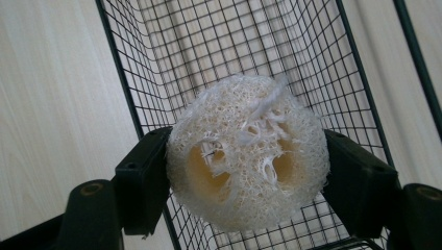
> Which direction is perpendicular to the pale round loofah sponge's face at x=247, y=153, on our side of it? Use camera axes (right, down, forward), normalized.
x=-0.02, y=0.20, z=-0.98
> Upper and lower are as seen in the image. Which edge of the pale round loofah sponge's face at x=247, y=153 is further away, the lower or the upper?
lower
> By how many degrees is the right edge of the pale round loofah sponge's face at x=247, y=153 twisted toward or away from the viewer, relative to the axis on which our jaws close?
toward by 1°
